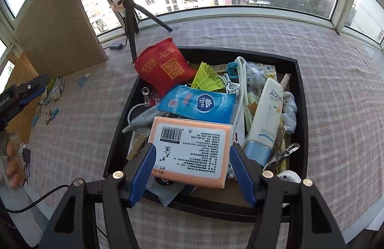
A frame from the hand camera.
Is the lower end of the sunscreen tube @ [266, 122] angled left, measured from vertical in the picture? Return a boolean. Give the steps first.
Ends: lower [253, 164]; upper [273, 78]
Result: true
